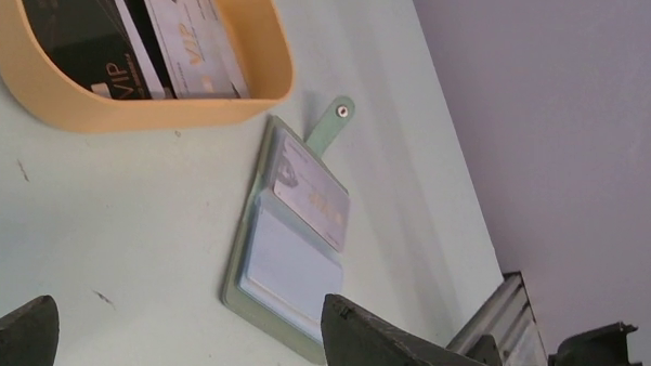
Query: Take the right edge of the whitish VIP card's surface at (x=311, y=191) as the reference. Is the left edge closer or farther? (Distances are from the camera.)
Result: closer
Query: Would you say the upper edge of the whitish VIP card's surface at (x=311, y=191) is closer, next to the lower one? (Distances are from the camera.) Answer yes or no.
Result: no
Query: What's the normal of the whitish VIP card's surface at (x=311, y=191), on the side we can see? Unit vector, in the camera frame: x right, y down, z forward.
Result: x=0.82, y=-0.29, z=-0.49
